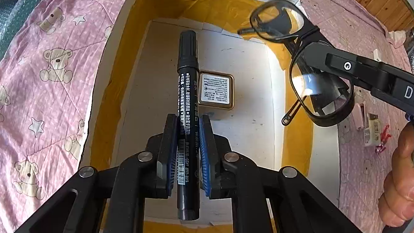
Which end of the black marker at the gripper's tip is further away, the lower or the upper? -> Upper.
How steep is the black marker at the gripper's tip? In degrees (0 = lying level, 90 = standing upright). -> 0°.
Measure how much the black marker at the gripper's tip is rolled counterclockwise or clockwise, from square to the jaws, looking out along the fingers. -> 0°.
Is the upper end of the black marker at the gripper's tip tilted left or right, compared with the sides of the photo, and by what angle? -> 0°.
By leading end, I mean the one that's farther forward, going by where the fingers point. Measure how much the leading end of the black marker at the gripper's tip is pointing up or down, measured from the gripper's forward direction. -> 48° up.
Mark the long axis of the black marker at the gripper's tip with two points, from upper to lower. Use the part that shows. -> (188,29) and (188,220)
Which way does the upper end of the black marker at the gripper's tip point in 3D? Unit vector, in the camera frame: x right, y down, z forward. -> [-0.03, -0.97, 0.22]
